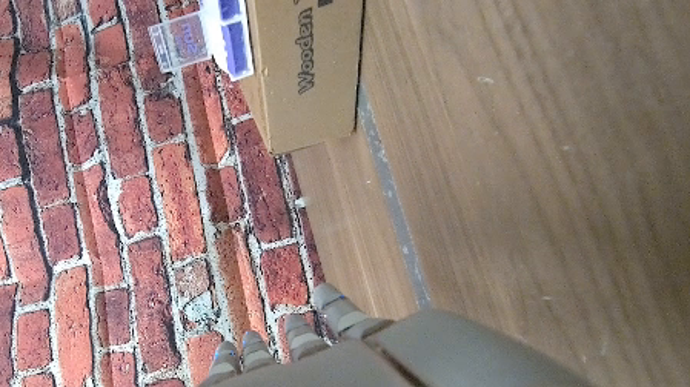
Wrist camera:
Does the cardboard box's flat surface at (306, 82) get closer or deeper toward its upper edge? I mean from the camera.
closer
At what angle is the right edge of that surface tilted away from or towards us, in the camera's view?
away from us by 17 degrees
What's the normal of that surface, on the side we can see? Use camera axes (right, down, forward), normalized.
(0.33, 0.58, -0.75)
